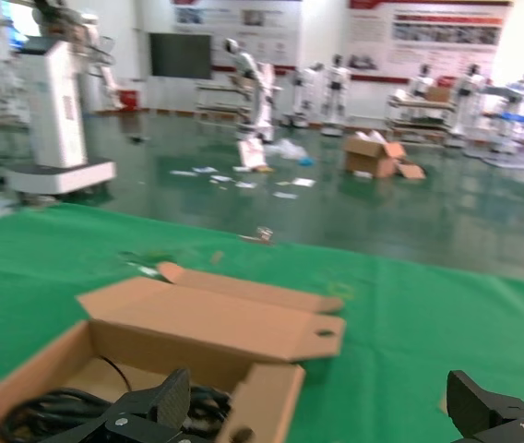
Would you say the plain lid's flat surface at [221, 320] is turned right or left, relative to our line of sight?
right
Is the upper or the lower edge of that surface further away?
upper
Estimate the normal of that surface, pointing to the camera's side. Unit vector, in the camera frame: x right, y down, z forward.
[0.14, -0.99, -0.08]
